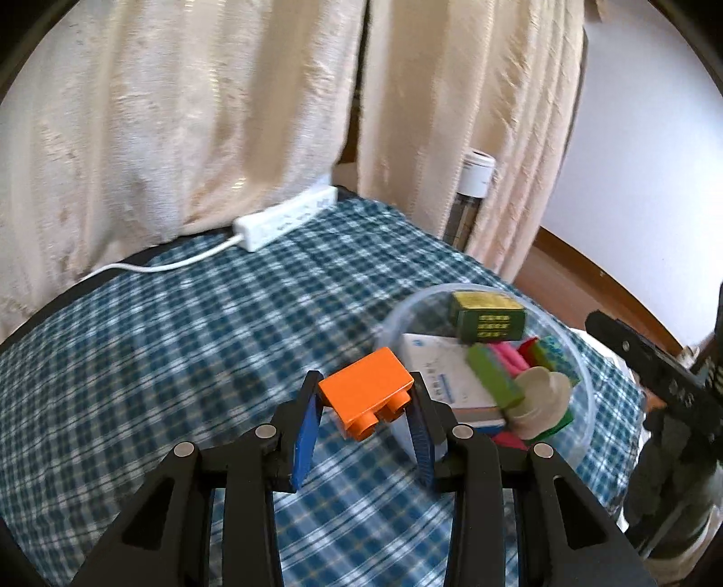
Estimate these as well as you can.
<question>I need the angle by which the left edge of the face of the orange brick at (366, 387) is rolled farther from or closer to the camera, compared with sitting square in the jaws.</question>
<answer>farther by 2°</answer>
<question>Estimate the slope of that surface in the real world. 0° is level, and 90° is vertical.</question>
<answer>7°</answer>
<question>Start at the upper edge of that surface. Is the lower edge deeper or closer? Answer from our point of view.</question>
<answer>closer</answer>
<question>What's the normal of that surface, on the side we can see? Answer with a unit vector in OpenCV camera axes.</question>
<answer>(-0.03, -0.75, -0.66)</answer>
